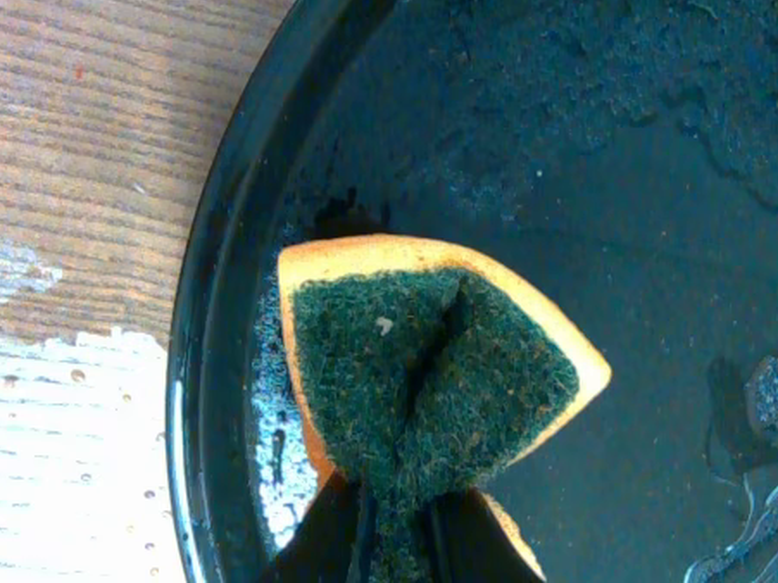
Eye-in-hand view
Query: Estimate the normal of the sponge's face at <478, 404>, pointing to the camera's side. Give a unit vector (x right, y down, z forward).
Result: x=-0.03, y=-0.32, z=-0.95
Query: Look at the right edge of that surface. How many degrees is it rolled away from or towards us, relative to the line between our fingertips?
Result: towards us by 1°
